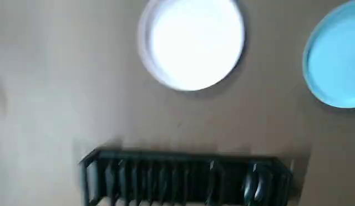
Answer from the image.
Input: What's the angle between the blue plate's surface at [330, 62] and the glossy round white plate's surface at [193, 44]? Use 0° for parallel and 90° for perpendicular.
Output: 1 degree
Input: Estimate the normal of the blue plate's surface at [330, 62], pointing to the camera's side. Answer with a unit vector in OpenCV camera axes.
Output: [-0.05, 0.14, -0.99]
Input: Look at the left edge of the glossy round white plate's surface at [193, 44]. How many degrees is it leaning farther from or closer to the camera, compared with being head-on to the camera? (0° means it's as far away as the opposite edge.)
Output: 0 degrees
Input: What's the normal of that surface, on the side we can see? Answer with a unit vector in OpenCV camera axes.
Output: [-0.07, 0.14, -0.99]
